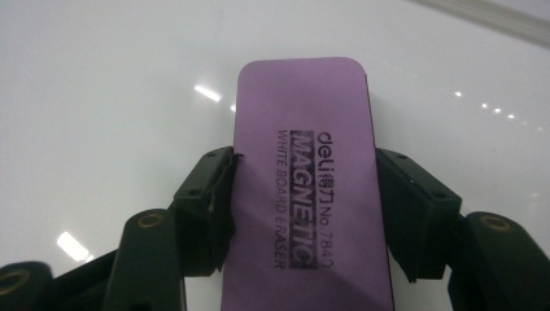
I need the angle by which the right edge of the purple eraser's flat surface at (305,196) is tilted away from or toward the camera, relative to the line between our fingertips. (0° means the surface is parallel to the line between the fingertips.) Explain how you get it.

Normal (right, down, forward): (-0.08, -0.31, -0.95)
Line between the fingertips: (1.00, 0.01, 0.01)
Result: toward by 5°

